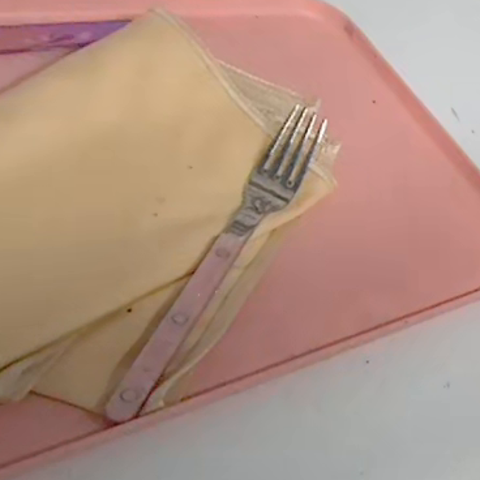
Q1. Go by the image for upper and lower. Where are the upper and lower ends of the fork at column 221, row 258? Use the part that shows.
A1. column 322, row 108 and column 111, row 421

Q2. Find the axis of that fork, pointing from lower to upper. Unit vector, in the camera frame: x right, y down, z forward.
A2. x=0.38, y=-0.60, z=0.71

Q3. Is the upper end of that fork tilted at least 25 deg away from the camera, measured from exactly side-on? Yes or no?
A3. Yes

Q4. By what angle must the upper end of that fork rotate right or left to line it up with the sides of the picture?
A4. Turn it left by 34 deg

